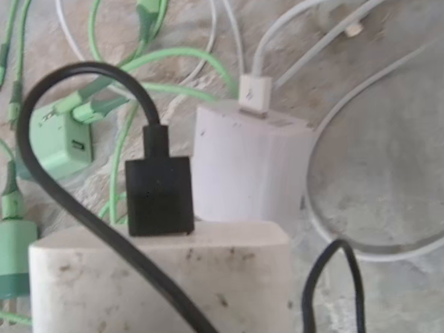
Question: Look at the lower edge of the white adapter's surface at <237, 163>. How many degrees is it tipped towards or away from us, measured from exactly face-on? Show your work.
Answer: Normal (right, down, forward): x=-0.63, y=0.21, z=-0.75
Result: Away from us by 15°

